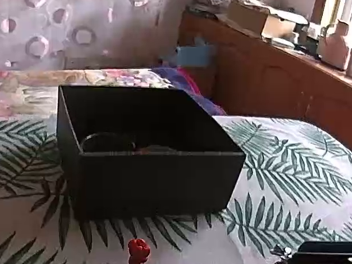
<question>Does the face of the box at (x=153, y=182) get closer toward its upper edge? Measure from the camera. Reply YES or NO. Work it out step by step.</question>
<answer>Normal (right, down, forward): x=0.37, y=0.46, z=-0.81
Result: YES</answer>
